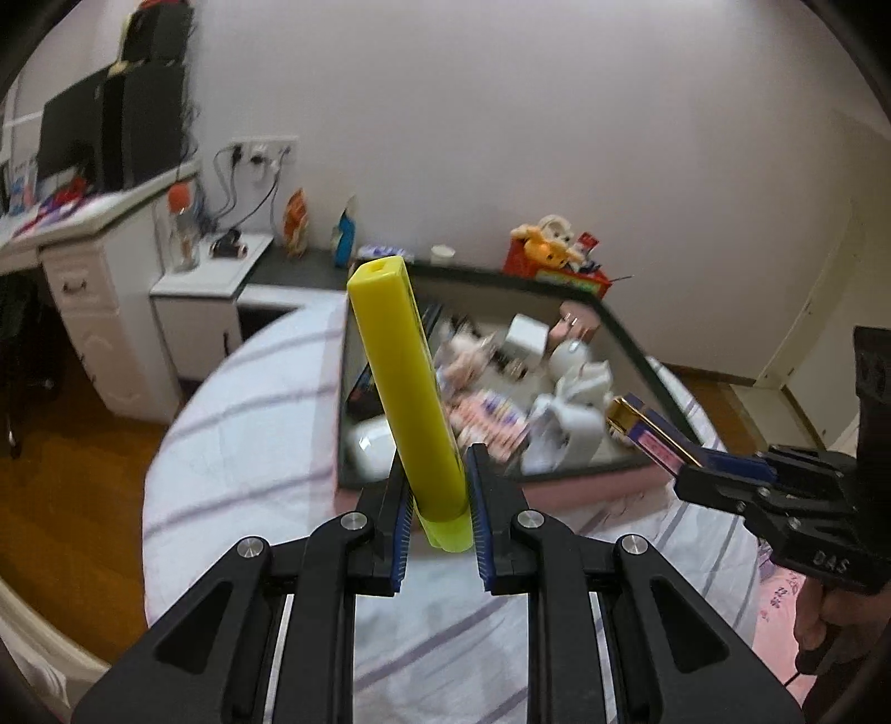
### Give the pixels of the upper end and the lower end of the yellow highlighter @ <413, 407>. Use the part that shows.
<375, 259> and <456, 552>

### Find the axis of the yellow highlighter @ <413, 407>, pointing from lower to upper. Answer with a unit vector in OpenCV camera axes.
[-0.21, -0.93, -0.30]

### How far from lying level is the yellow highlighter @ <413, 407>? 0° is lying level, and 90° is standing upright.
56°

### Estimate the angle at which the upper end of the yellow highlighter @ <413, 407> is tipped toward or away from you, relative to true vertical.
away by 20°

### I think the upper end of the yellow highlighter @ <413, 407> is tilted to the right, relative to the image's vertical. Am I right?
no

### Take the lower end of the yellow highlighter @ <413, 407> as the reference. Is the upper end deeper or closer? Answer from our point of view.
closer

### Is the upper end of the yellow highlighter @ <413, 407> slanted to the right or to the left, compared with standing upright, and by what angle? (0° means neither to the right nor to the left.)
left by 30°

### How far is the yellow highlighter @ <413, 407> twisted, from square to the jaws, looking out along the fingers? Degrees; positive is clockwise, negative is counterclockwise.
-13

